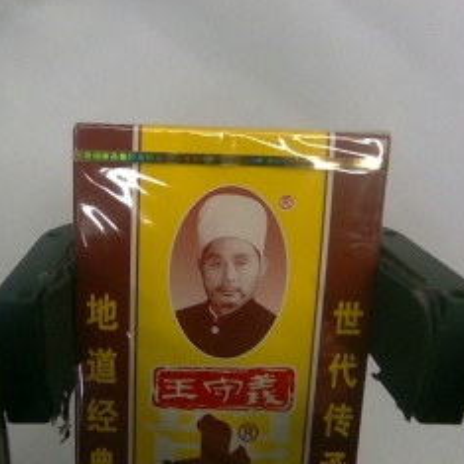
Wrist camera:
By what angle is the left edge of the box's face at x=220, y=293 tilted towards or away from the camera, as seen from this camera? Towards by 5°
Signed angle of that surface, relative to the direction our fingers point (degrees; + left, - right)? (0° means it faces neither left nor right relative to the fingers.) 0
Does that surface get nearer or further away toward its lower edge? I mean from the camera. Further away
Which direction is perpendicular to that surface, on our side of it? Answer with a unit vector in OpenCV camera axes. [0.12, 0.11, -0.99]
